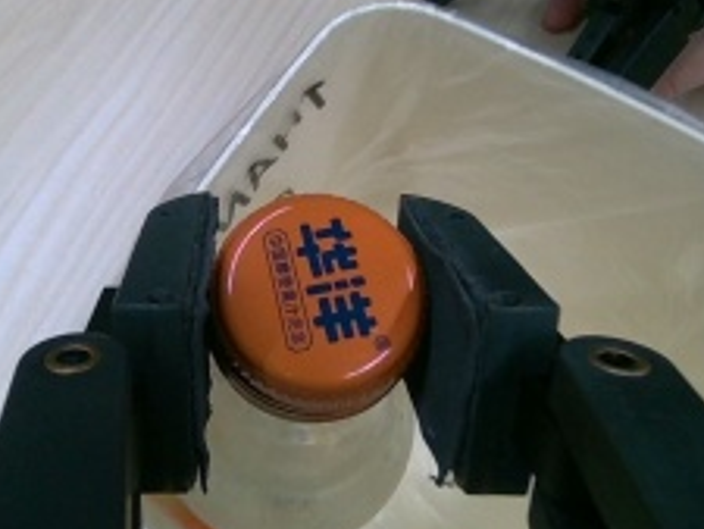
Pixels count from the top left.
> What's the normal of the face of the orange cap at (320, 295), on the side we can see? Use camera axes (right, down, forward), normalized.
(0.13, -0.44, -0.89)
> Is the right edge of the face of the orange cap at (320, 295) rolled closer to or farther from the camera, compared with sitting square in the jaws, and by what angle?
0 deg
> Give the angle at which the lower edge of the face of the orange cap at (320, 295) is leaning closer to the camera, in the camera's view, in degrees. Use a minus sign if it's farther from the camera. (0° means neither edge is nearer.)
23
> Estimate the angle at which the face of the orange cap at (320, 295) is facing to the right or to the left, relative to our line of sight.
Right by 5 deg
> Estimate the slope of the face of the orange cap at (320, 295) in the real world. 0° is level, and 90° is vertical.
6 deg
